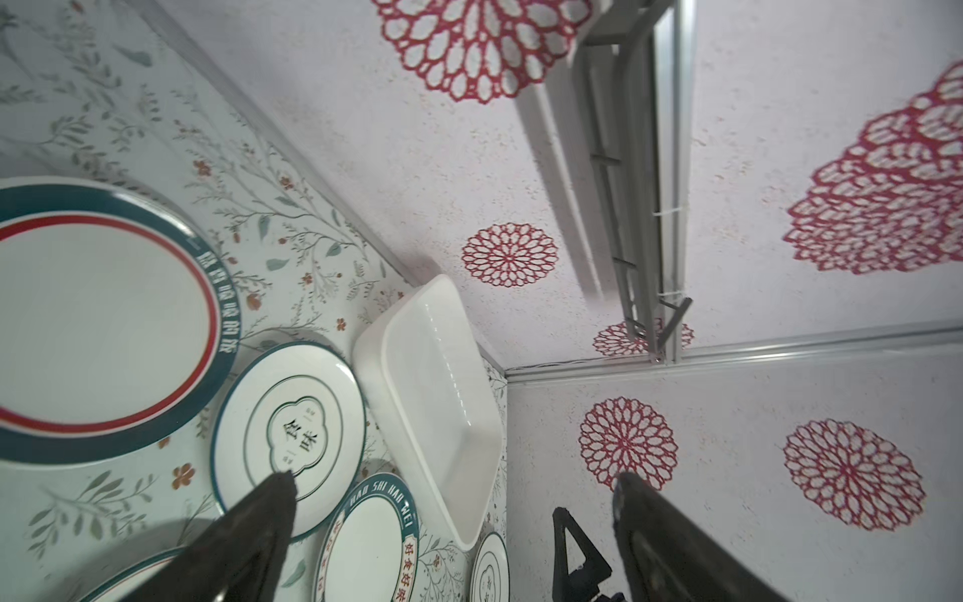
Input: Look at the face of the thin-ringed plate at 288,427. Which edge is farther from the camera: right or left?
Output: The right edge.
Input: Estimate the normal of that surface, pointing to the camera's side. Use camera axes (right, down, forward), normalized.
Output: [0.91, -0.19, -0.37]
